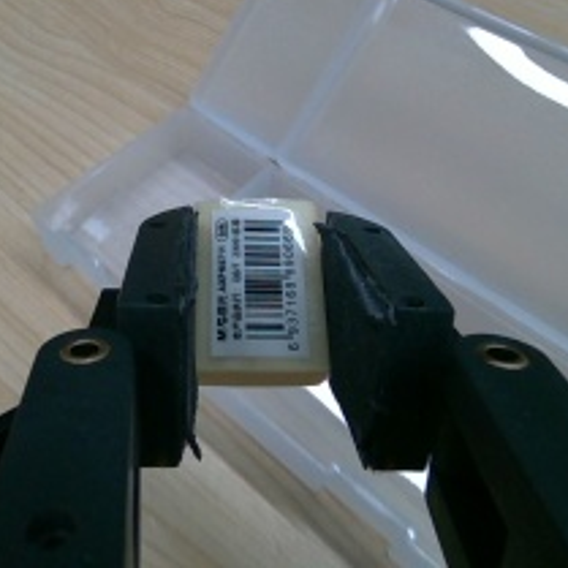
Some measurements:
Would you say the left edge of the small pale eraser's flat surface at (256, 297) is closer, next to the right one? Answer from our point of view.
yes
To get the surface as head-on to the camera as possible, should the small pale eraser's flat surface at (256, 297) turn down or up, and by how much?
turn it down by 25 deg
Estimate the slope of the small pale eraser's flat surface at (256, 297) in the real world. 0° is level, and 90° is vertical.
7 deg
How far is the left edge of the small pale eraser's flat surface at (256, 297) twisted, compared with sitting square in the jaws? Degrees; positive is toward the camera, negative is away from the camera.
3
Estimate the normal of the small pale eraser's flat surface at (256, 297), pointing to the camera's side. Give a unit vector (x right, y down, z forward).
[0.17, -0.43, -0.89]
